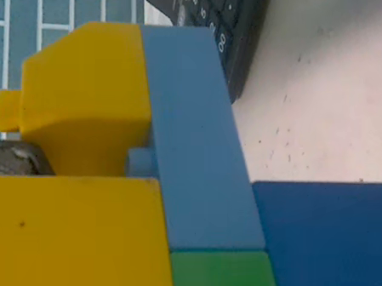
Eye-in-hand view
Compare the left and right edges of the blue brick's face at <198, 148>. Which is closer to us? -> left
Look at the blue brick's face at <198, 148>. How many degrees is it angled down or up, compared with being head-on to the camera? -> up by 40°
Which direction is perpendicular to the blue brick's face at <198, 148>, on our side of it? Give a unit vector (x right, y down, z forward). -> [0.17, -0.64, -0.75]
